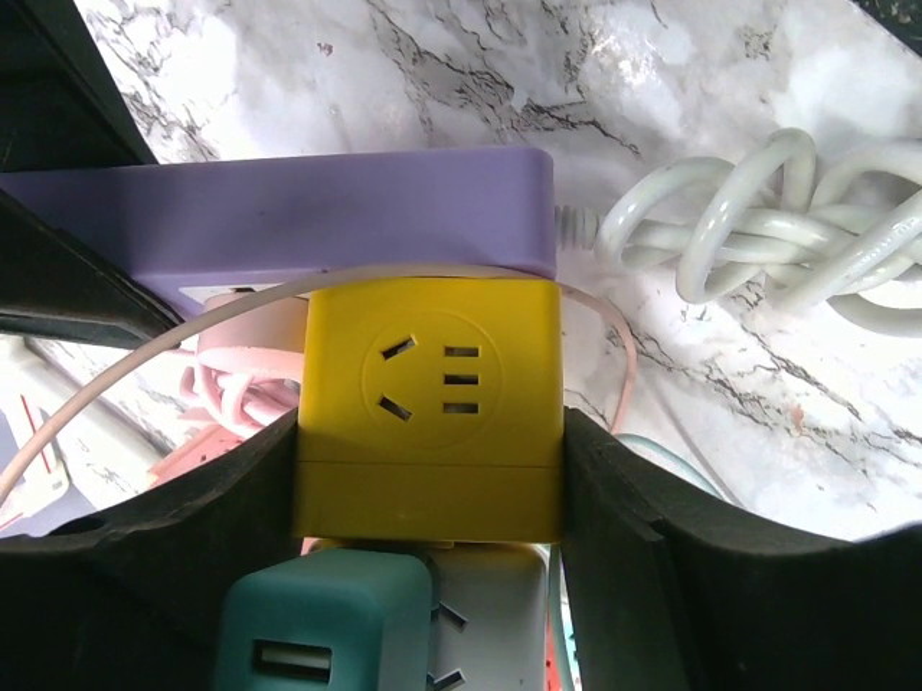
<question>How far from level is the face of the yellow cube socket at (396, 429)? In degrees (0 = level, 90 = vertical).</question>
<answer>51°</answer>
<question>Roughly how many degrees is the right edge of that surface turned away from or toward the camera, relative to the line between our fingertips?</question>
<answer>0°</answer>
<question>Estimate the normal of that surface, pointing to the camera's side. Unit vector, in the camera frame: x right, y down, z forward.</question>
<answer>[-0.01, -0.25, -0.97]</answer>
